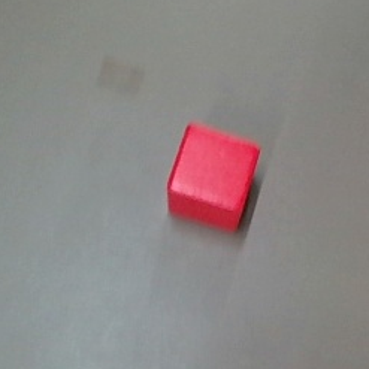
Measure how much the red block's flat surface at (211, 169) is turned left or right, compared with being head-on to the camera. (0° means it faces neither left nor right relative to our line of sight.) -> 4 degrees right
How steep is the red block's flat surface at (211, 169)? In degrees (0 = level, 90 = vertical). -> 1 degree
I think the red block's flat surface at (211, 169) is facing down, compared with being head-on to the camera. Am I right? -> Nope
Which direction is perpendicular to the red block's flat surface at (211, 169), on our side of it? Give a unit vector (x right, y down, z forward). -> [0.02, -0.36, -0.93]
